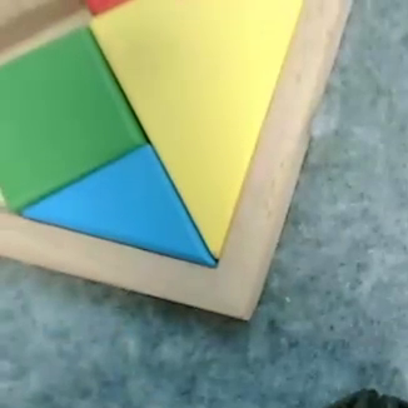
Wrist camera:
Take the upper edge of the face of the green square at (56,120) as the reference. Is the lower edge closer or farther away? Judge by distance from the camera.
closer
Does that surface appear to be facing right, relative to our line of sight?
no
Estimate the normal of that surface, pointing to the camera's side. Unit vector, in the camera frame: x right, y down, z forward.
[-0.32, -0.29, -0.90]
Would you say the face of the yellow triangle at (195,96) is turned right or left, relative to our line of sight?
left
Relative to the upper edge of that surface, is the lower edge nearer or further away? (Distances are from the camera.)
nearer
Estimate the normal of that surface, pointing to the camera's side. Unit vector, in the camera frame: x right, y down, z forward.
[-0.29, -0.29, -0.91]
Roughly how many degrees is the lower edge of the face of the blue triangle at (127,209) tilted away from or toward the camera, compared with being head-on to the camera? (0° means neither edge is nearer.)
19° toward
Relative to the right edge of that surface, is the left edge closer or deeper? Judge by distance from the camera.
deeper
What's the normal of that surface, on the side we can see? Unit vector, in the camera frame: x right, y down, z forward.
[-0.32, -0.31, -0.90]
